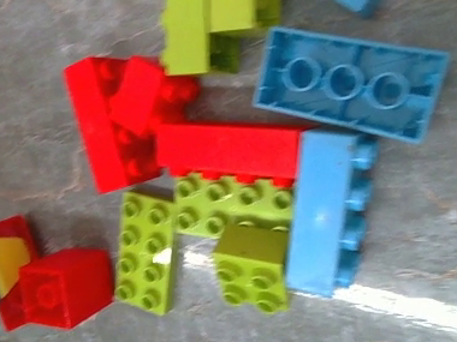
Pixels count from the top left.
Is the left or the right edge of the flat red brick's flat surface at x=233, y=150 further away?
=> left
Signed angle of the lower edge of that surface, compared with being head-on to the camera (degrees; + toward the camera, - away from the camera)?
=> -9
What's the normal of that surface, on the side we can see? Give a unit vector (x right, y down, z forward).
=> [-0.39, 0.18, -0.90]
